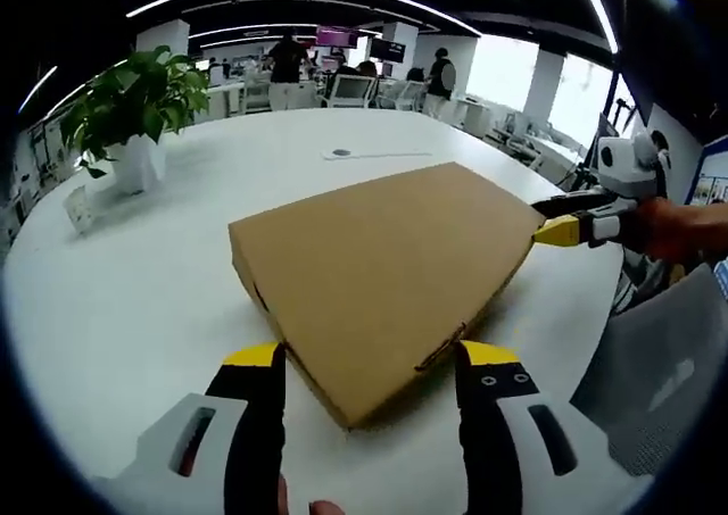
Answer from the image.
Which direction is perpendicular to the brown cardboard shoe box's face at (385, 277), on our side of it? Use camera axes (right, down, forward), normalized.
[0.15, -0.67, -0.73]

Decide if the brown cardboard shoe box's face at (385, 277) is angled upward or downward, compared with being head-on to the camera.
upward

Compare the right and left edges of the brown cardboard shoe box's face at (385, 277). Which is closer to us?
the left edge

